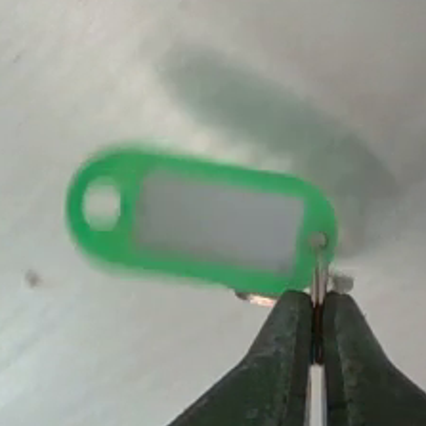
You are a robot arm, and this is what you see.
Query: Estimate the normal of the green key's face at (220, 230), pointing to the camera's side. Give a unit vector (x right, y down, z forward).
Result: [-0.09, 0.02, -1.00]
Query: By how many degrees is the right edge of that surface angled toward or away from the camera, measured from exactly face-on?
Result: 5 deg toward
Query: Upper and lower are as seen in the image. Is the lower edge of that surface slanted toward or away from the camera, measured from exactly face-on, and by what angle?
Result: 2 deg away
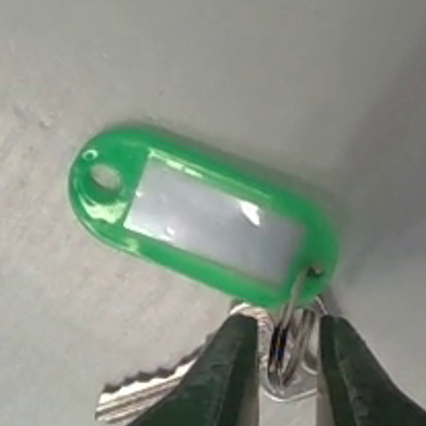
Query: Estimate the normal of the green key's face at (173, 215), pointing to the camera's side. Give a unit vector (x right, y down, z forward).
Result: [-0.07, 0.38, -0.92]
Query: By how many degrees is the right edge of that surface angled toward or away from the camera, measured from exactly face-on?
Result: 7 deg toward
